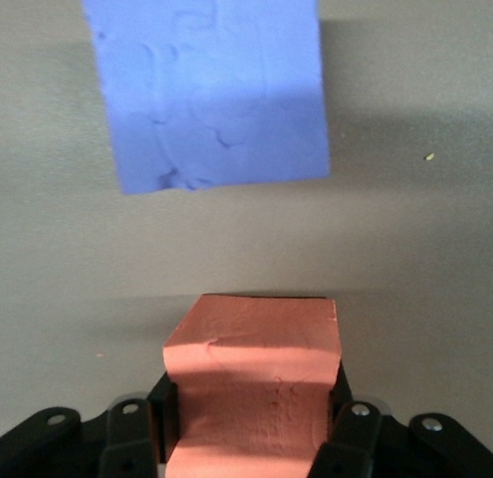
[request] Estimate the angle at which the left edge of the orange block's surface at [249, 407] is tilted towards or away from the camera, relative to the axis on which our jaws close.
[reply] Away by 2 deg
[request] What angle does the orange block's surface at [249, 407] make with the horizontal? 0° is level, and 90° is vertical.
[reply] 4 deg
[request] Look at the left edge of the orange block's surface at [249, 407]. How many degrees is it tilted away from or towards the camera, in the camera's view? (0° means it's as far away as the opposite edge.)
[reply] Away by 7 deg
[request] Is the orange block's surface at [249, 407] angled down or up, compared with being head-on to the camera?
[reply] Down
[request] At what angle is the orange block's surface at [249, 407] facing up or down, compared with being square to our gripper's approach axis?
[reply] Down by 7 deg
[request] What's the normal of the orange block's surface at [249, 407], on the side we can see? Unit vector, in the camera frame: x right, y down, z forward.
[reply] [-0.12, 0.20, -0.97]
